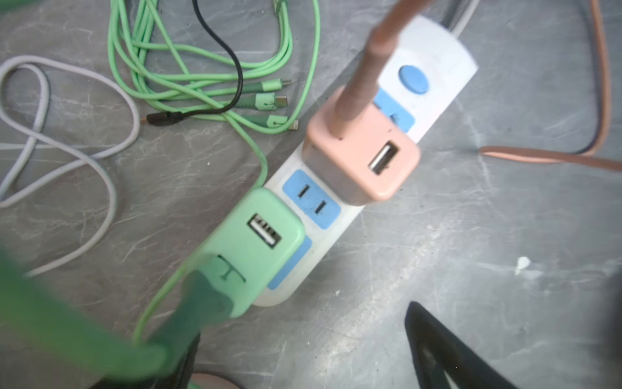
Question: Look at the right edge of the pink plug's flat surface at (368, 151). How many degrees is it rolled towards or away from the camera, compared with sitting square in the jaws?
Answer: 2 deg towards the camera

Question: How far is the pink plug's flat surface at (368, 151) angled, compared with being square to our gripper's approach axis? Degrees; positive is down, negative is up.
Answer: -29

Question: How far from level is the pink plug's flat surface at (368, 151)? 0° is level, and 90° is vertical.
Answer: 3 deg

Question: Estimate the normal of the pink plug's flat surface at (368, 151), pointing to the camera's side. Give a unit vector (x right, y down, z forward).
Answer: [0.02, -0.02, -1.00]

